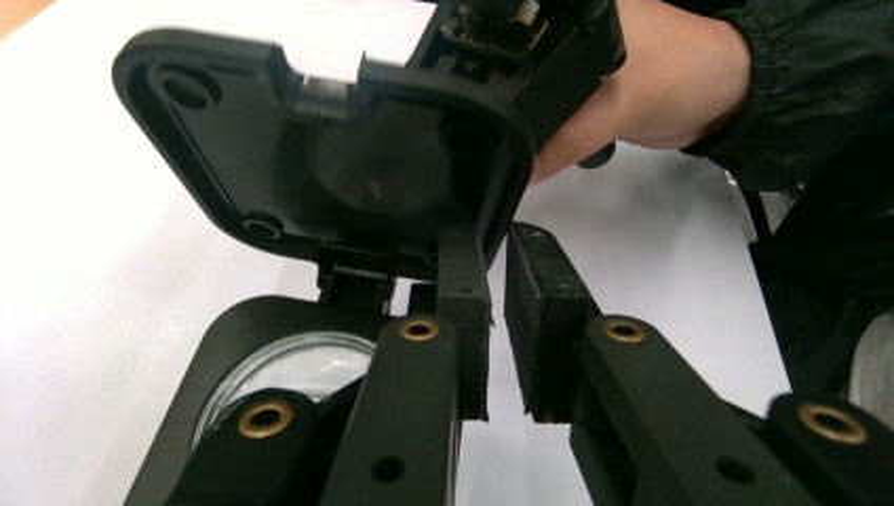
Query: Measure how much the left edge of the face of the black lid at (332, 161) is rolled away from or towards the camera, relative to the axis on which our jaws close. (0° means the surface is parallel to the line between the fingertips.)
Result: Away by 4°
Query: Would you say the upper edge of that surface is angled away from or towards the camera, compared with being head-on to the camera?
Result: Towards
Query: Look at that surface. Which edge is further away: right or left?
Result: Left
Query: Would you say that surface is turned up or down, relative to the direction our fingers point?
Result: Down
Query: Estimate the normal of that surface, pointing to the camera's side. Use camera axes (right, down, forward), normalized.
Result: x=-0.08, y=0.82, z=-0.56
